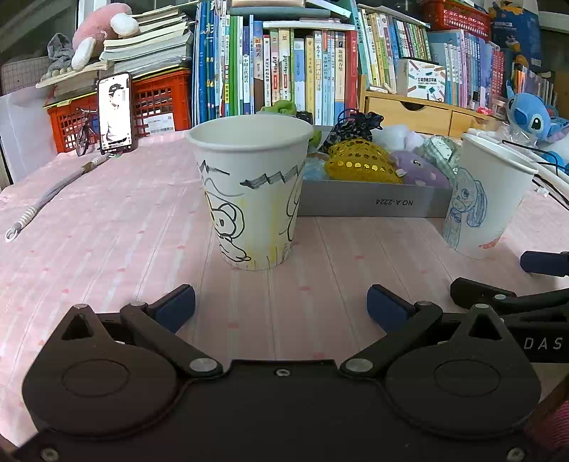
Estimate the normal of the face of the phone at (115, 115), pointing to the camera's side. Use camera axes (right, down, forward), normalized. x=0.17, y=0.36, z=-0.92
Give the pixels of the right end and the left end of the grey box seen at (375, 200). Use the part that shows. (451, 204) and (298, 197)
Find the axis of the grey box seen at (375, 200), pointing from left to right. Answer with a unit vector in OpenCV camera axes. x=1.00, y=0.02, z=0.03
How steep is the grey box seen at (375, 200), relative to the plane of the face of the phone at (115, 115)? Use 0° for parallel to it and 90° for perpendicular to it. 8 deg.
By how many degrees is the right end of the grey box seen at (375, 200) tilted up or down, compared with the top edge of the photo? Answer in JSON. {"direction": "down", "degrees": 3}
